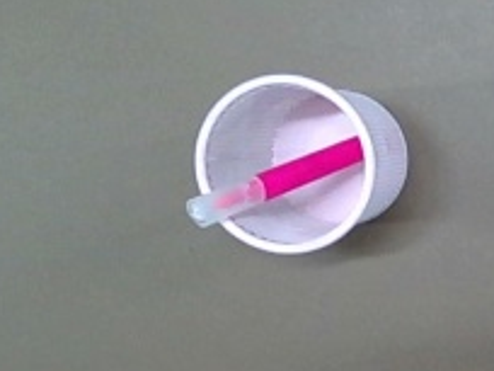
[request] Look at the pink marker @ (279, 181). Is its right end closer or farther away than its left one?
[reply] Farther away
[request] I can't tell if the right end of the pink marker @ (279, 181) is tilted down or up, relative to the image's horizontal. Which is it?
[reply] Up
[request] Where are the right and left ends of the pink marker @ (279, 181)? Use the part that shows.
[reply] (362, 146) and (190, 217)
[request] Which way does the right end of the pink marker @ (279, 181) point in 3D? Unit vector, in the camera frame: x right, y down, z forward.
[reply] x=0.78, y=-0.34, z=0.53
